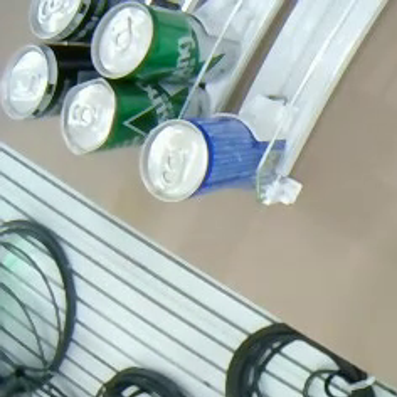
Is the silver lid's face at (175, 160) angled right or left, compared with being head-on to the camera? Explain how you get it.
Normal (right, down, forward): [-0.48, 0.10, -0.87]
Result: left
